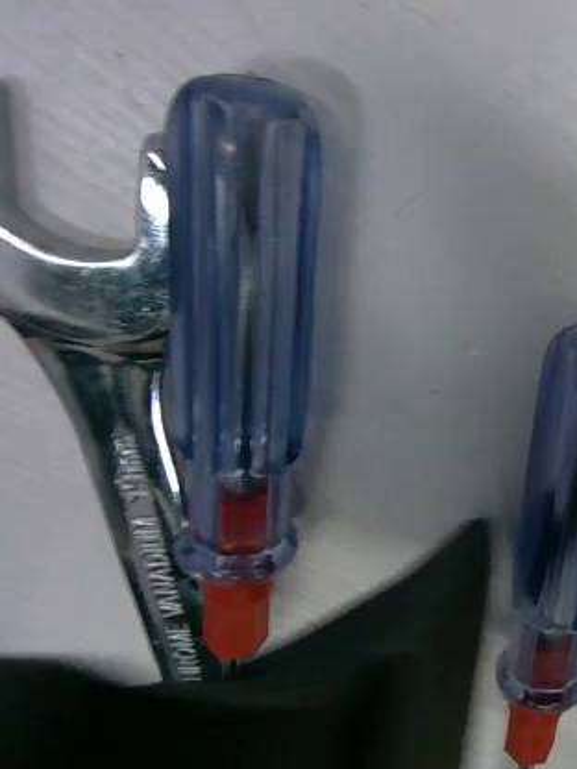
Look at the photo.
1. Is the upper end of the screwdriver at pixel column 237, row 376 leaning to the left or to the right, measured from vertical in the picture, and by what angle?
1° to the right
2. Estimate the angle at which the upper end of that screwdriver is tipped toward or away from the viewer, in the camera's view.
26° toward the viewer
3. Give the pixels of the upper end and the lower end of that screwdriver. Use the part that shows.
column 245, row 74 and column 232, row 662
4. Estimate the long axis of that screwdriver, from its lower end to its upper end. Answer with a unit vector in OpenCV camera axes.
[0.06, -0.92, -0.39]
